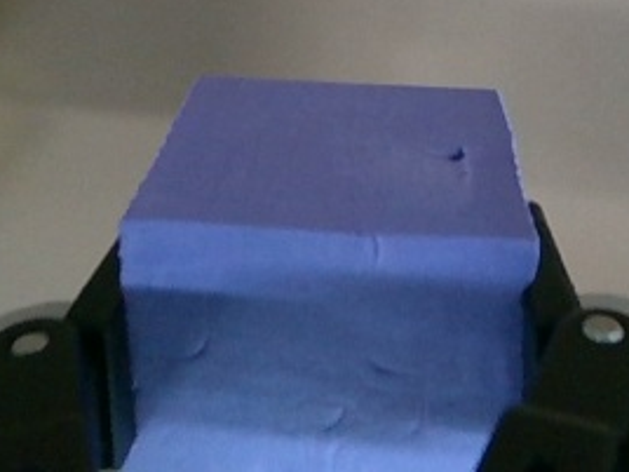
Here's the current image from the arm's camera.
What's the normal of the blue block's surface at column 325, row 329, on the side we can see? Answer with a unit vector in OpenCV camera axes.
(-0.06, 0.42, -0.90)

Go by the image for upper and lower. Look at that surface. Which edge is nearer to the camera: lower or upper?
upper

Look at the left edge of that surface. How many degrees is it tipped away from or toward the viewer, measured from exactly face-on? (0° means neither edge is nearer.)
3 deg away

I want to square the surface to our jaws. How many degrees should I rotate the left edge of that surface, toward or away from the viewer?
turn it 1 deg away from the viewer

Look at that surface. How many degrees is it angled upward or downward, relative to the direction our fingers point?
1 deg up

